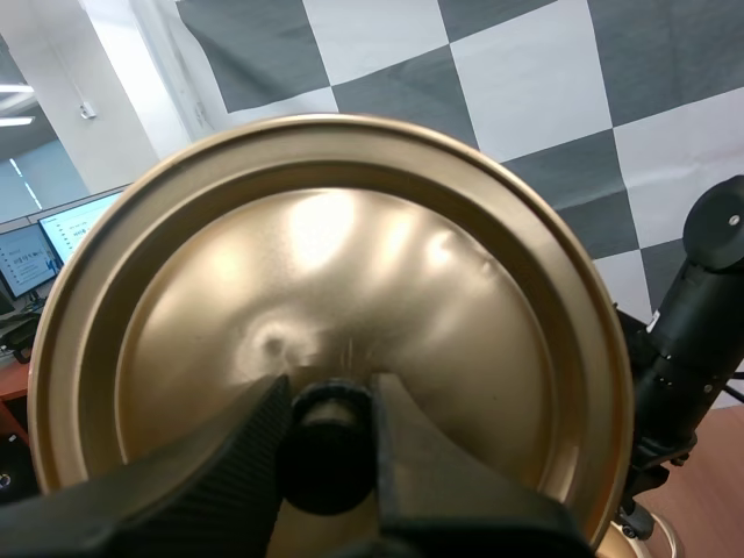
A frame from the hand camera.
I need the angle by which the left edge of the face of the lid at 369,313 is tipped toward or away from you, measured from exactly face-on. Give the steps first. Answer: Normal (right, down, forward): x=-0.04, y=-0.02, z=-1.00
Result: away from me by 2 deg
